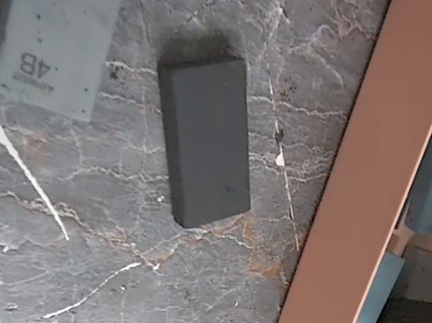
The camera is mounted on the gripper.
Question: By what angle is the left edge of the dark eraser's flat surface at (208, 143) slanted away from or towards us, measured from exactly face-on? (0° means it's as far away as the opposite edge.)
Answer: Towards us by 30 degrees.

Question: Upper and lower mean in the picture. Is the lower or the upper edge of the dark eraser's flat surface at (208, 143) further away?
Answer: The lower edge.

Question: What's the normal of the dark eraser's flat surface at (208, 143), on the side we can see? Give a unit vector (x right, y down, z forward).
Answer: (0.50, 0.16, -0.85)

